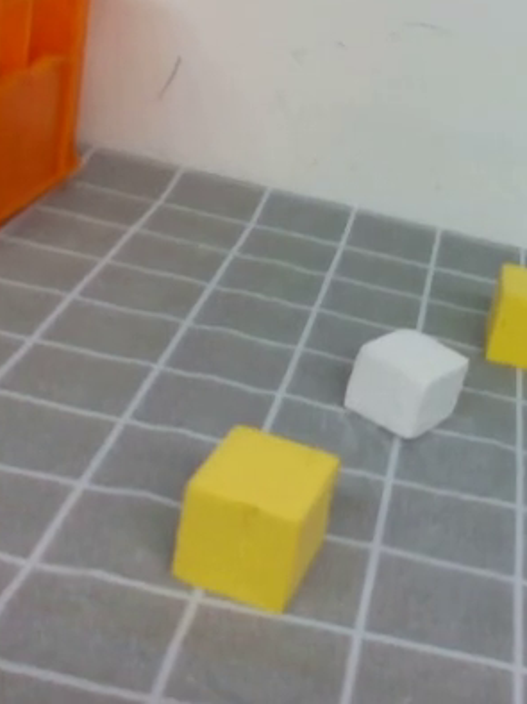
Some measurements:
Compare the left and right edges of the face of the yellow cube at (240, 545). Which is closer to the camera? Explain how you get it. Normal (right, down, forward): x=-0.37, y=0.44, z=-0.82
Result: the right edge
